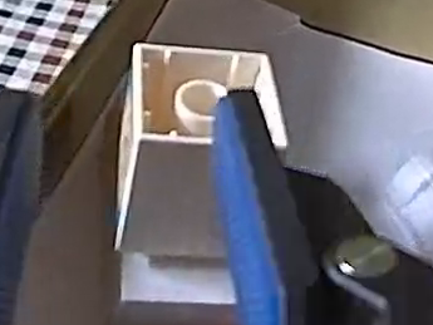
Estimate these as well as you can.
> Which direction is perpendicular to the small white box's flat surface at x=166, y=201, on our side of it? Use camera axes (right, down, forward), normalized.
(0.09, 0.70, -0.70)
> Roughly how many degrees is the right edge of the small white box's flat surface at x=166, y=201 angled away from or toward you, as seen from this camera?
3° away
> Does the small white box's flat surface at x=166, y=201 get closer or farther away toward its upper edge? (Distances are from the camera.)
closer
